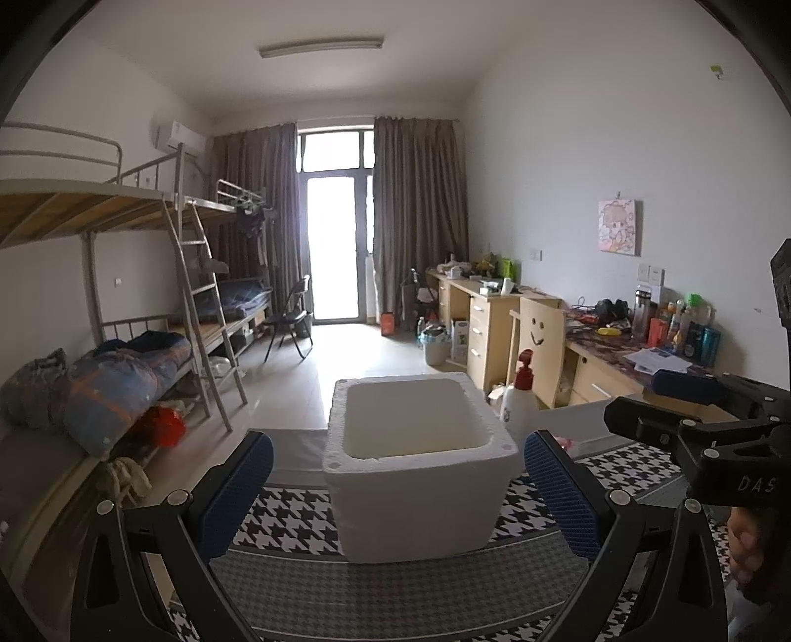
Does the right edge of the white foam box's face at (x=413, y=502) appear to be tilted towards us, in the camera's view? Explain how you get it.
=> Normal (right, down, forward): x=0.10, y=0.27, z=-0.96
Result: no
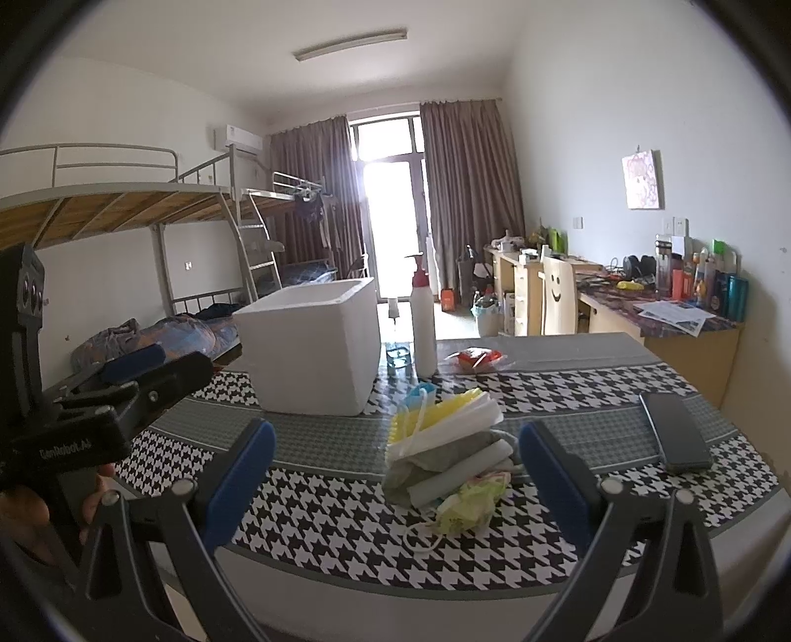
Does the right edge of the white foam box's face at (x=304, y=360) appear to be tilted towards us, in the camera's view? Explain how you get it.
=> Normal (right, down, forward): x=-0.15, y=0.31, z=-0.94
Result: yes
